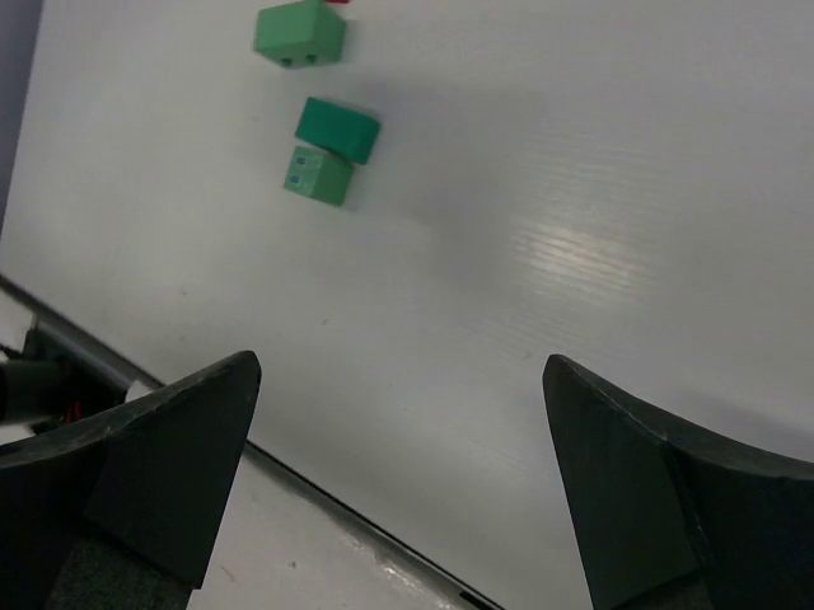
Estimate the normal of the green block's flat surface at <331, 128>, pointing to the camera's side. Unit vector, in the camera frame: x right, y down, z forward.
[-0.52, -0.04, -0.85]
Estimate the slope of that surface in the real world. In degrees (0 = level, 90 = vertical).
1 degree
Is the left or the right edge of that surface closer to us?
The right edge
